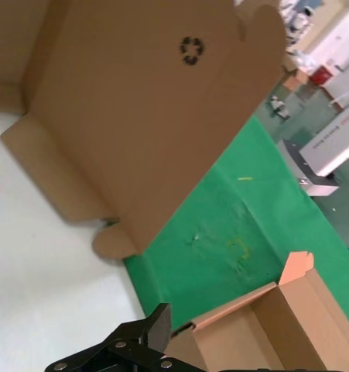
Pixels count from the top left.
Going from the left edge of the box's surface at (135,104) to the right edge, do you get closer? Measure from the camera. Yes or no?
Yes.

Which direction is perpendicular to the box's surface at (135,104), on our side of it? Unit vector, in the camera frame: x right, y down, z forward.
(-0.65, 0.22, -0.73)

